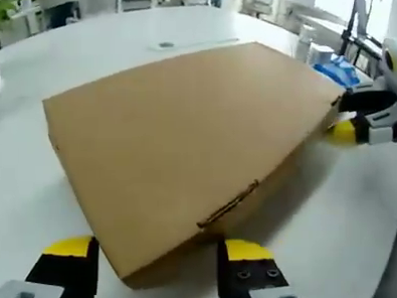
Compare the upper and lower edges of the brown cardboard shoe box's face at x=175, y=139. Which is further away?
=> Upper
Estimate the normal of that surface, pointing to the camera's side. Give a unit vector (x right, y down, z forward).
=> [0.13, -0.66, -0.74]
